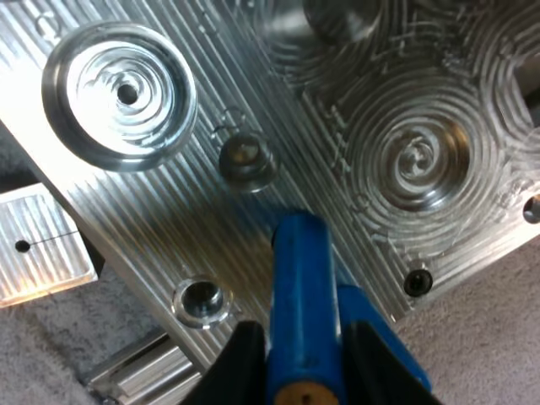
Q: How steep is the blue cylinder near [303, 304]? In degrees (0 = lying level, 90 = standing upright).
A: 77 degrees
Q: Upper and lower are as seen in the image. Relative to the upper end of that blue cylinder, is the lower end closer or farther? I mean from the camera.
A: closer
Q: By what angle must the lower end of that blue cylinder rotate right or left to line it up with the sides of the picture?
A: 0 degrees
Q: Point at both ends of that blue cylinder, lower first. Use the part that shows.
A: [304, 403] and [303, 213]
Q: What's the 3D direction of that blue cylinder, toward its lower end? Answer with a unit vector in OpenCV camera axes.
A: x=-0.06, y=0.37, z=-0.93
